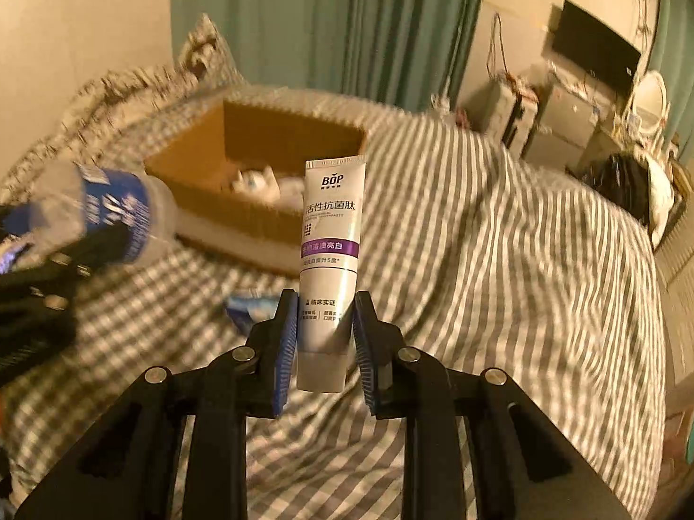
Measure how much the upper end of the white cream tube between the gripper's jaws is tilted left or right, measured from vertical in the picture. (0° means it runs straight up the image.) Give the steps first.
Ends: upper (x=338, y=153); lower (x=318, y=391)
Result: Right by 5 degrees.
